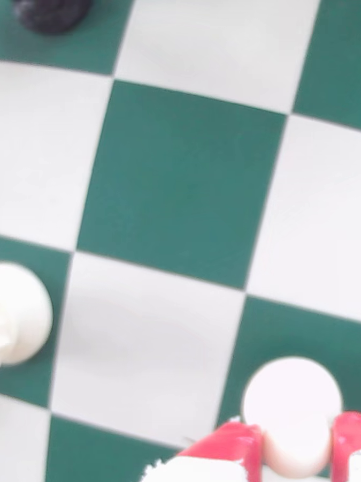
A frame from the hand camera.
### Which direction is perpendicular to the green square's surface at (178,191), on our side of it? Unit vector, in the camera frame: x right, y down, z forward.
(-0.16, 0.12, -0.98)

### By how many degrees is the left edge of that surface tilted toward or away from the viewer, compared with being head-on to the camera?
Away by 9 degrees

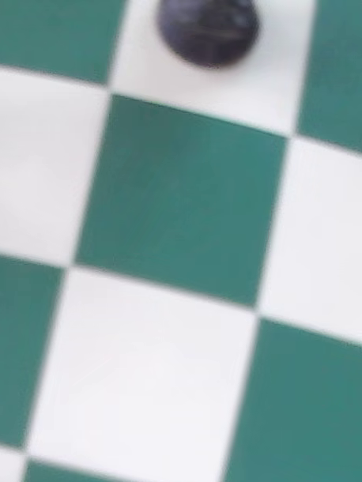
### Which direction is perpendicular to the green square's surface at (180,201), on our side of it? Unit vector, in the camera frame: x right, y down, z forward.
(0.07, -0.14, -0.99)

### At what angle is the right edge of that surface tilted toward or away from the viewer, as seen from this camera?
Away by 4 degrees

